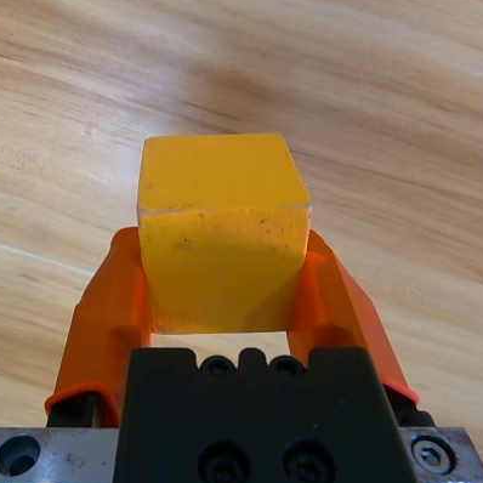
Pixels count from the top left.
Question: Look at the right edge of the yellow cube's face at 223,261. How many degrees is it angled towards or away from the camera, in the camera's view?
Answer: 4° away

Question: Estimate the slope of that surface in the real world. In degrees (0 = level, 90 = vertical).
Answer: 9°

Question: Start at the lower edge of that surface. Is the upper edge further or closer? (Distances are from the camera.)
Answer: Closer

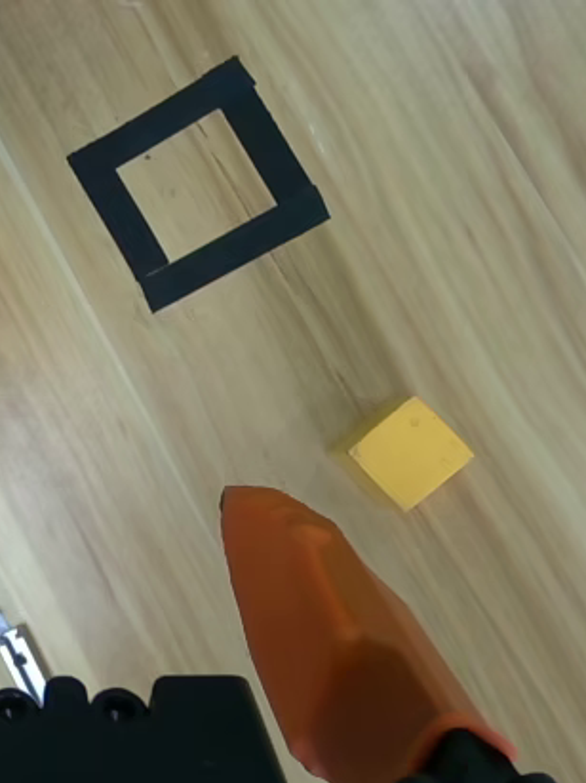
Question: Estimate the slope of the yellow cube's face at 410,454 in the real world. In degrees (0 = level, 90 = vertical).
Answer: 1°

